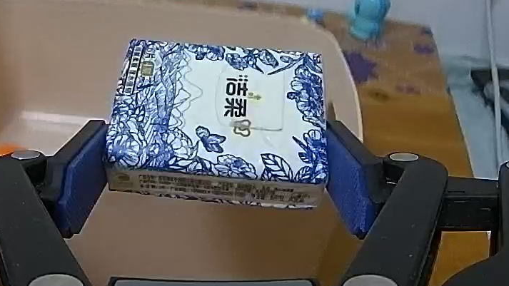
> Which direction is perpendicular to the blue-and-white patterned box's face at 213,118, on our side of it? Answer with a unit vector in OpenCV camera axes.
(0.06, -0.52, -0.85)
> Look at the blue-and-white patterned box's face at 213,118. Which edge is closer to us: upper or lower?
lower
